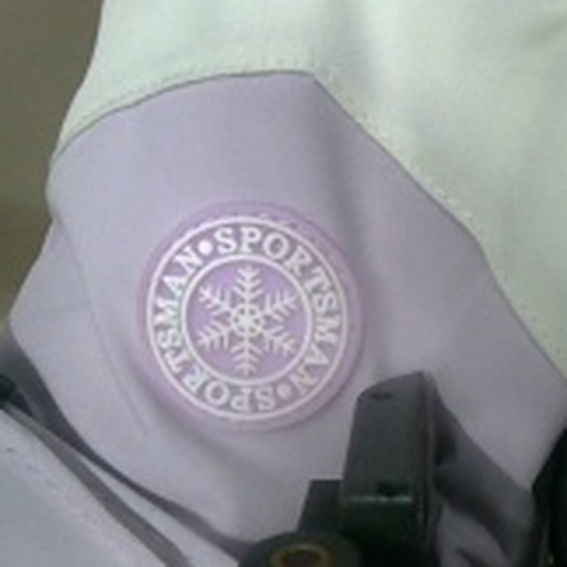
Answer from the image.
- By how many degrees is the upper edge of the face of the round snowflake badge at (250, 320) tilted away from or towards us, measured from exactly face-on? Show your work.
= Normal (right, down, forward): x=-0.23, y=-0.11, z=-0.97
Result: 4 deg away from us
